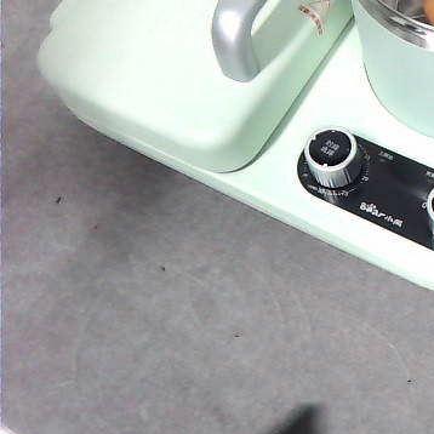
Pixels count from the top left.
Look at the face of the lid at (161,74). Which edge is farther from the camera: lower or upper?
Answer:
The upper edge.
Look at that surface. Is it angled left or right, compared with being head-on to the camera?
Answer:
Left.
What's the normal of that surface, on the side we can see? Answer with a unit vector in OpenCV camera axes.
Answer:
x=-0.39, y=-0.44, z=-0.81
